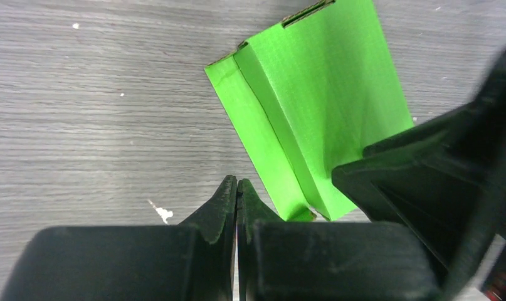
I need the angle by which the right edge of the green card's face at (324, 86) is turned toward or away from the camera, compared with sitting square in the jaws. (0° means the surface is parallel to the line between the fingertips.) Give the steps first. Normal (right, down, forward): (0.23, 0.17, -0.96)
Line between the fingertips: (1.00, 0.00, 0.05)
Result: Away by 11°.
